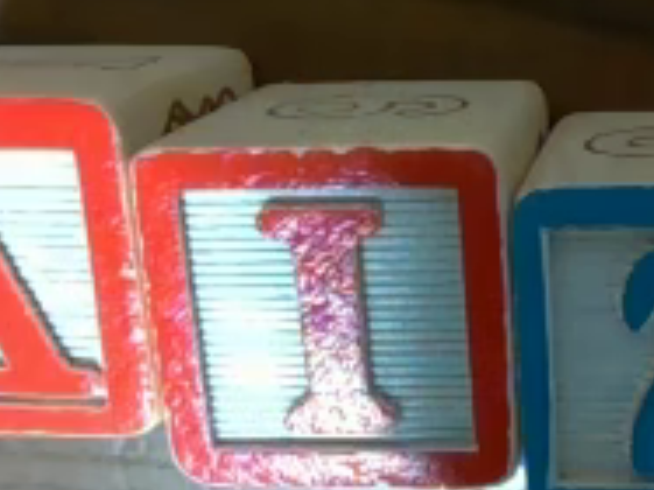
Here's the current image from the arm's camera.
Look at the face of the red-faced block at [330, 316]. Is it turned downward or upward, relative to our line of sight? downward
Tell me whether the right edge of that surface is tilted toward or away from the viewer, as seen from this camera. toward the viewer
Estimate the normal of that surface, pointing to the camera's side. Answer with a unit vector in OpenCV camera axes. x=-0.31, y=0.30, z=-0.90
